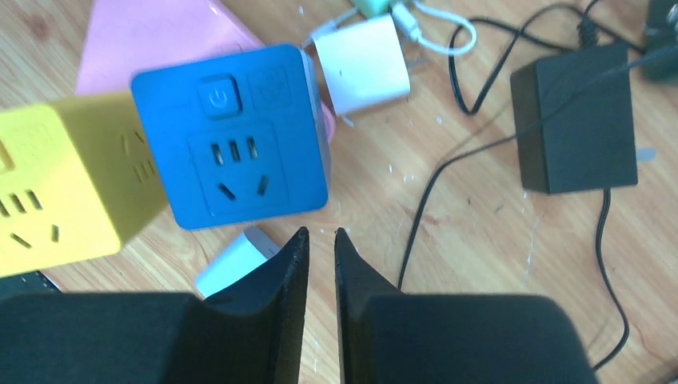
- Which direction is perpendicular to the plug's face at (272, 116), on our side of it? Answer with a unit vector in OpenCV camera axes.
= x=0.00, y=0.32, z=-0.95
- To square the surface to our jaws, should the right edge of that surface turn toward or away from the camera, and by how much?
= 0 degrees
